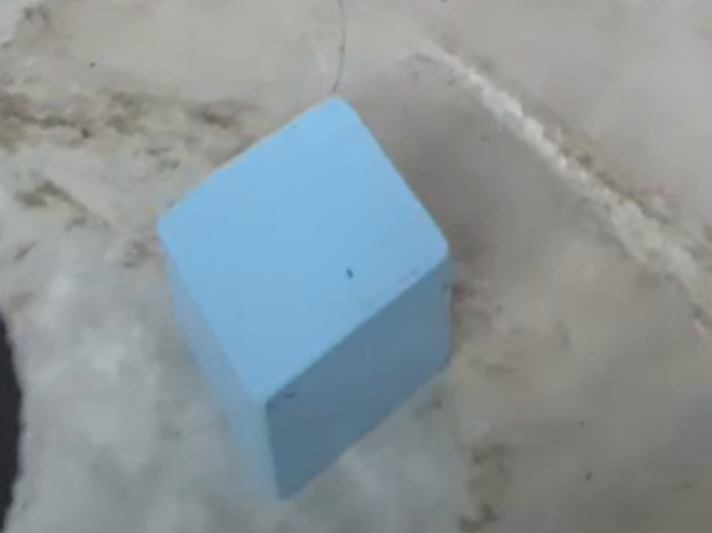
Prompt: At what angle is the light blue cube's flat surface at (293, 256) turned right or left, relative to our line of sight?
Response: 8 deg left.

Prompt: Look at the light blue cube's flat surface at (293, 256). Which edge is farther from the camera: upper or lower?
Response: Upper.

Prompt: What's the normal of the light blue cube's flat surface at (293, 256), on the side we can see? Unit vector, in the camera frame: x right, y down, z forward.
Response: (-0.09, -0.42, -0.90)

